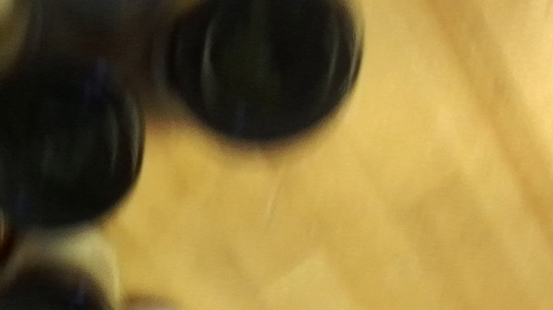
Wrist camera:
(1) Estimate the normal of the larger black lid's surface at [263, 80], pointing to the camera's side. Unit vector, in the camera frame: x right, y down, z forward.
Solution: [0.24, 0.07, -0.97]
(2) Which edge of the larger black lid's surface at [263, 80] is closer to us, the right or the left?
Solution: the left edge
